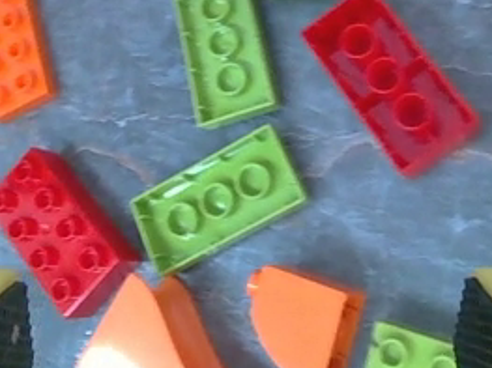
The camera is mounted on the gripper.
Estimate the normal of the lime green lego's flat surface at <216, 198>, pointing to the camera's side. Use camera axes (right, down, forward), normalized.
(-0.37, -0.13, -0.92)

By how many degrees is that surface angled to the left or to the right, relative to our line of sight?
24 degrees left

